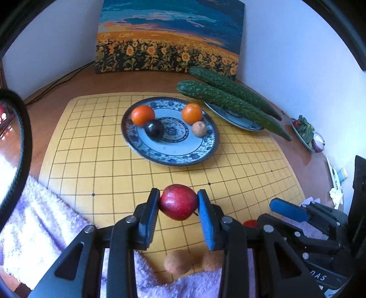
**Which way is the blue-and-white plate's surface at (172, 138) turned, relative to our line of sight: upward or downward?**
up

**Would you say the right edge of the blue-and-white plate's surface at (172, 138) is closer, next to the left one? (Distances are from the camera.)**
no

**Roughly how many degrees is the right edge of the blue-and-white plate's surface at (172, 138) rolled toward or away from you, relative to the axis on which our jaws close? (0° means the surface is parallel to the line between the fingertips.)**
12 degrees away

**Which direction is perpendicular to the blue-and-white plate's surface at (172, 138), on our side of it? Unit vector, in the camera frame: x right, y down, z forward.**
(0.25, -0.63, -0.74)

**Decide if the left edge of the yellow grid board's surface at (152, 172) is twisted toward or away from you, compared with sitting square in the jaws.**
toward

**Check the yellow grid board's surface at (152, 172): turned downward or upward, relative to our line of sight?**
up

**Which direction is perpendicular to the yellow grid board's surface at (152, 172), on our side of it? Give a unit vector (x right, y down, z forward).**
(0.25, -0.62, -0.75)

